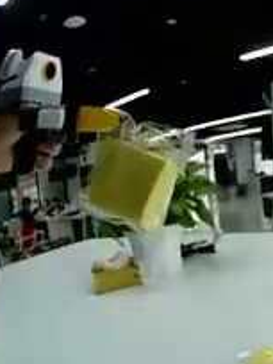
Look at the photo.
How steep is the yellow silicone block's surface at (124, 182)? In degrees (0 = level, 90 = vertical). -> 74°
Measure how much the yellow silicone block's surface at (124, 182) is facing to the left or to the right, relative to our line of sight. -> left by 35°
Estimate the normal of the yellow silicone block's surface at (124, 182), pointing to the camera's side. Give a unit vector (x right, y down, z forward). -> [-0.54, -0.22, -0.81]
